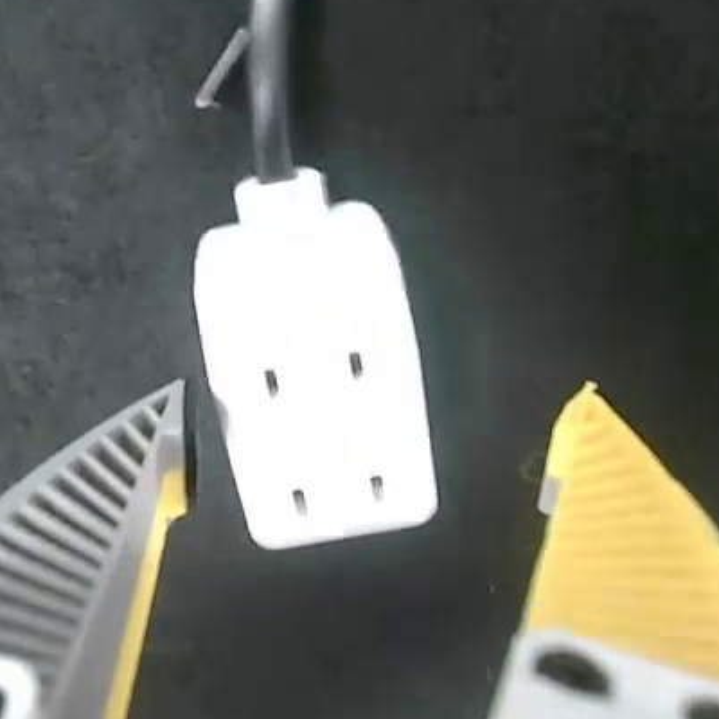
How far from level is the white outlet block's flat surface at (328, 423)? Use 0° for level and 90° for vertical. 9 degrees
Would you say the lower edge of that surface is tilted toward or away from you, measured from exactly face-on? away from me
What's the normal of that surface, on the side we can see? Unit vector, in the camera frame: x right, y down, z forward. (0.20, 0.36, -0.91)
